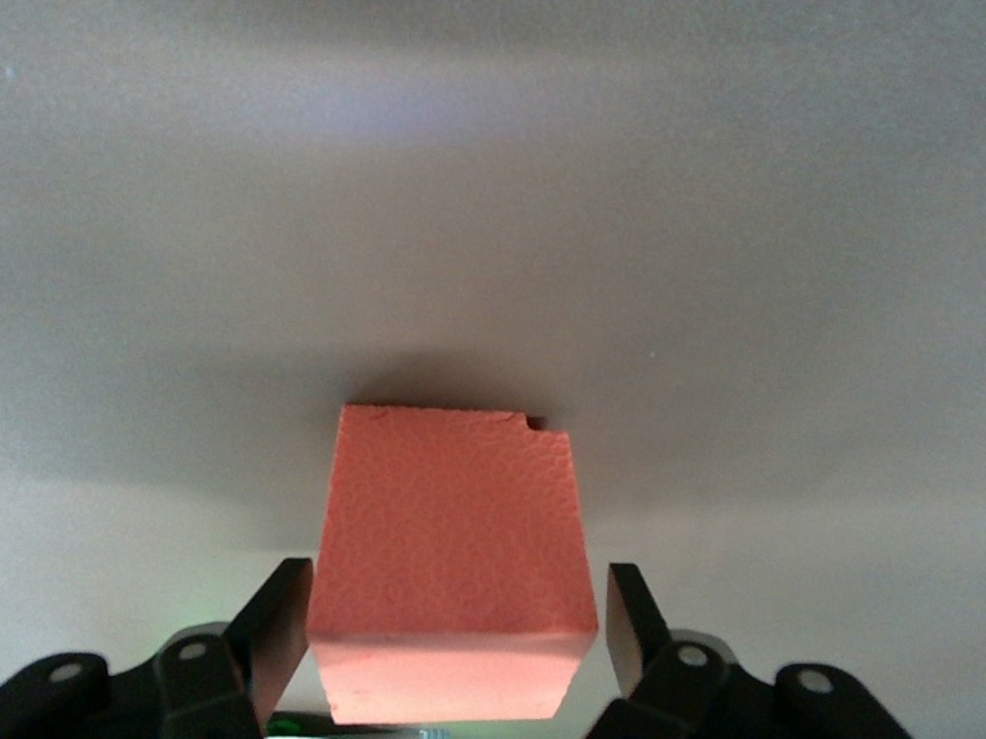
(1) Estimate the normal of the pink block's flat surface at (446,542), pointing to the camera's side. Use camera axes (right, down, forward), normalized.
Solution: (0.12, -0.69, -0.72)
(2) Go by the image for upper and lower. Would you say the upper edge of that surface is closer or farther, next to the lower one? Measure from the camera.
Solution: farther
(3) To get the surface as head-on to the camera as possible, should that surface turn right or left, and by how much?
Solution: turn it left by 3°
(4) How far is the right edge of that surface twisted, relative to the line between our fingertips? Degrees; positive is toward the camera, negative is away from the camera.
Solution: -8
